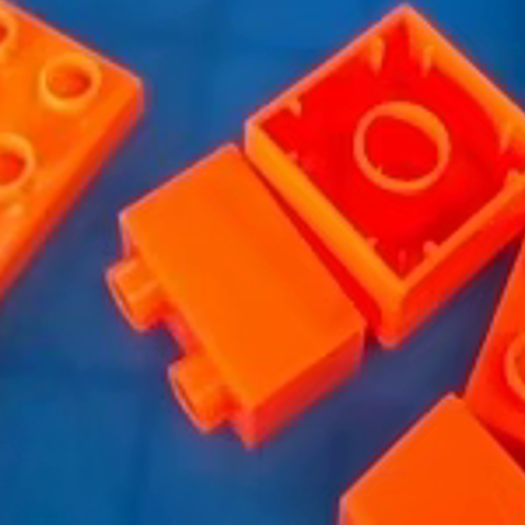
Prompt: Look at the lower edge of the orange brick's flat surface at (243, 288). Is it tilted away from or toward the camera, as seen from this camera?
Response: toward

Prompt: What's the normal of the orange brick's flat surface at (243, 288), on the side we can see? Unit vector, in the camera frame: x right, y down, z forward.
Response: x=0.05, y=-0.38, z=-0.92

